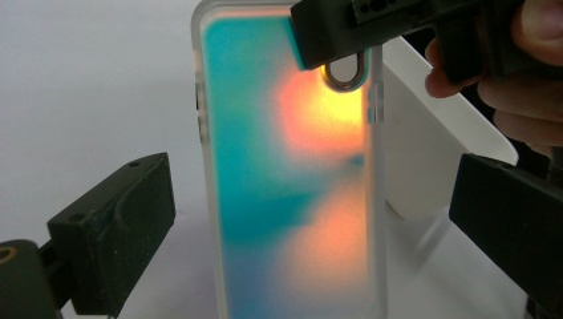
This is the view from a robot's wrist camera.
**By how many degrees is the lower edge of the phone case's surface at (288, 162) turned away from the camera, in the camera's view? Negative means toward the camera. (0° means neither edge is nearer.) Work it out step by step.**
Normal (right, down, forward): (0.12, 0.10, -0.99)
Result: 6

